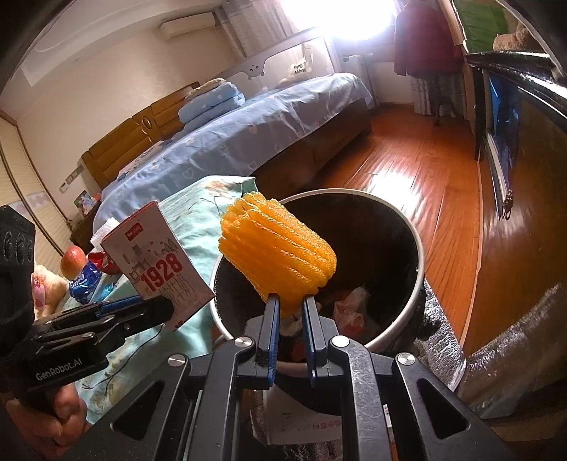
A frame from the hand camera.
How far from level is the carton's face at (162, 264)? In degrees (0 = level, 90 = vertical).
77°

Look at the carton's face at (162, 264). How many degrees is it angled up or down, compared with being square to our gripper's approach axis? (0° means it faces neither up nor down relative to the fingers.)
0°

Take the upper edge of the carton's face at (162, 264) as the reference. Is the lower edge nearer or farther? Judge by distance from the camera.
Farther

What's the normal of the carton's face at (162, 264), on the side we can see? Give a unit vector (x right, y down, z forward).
[0.51, 0.17, -0.84]

